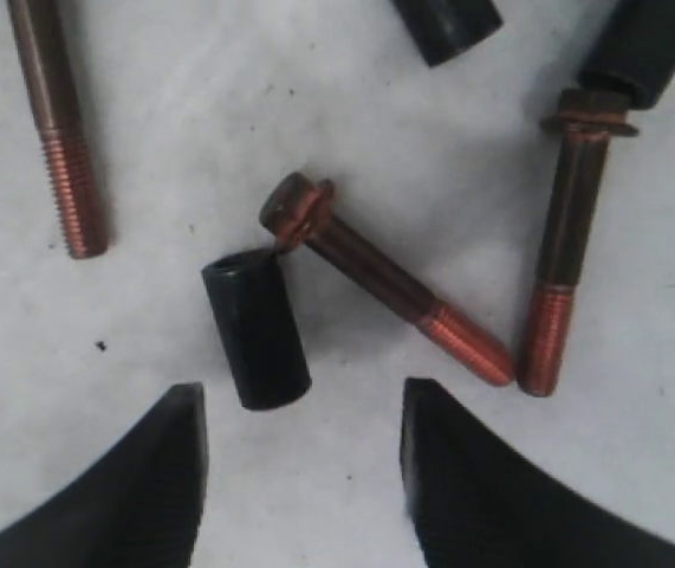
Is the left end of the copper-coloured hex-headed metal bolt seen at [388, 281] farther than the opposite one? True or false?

False.

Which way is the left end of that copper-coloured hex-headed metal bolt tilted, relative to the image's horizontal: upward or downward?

Up.

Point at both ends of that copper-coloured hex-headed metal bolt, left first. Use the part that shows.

[274, 191] and [512, 380]

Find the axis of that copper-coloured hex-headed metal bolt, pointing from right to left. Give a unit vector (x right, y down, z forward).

(-0.75, -0.58, -0.33)

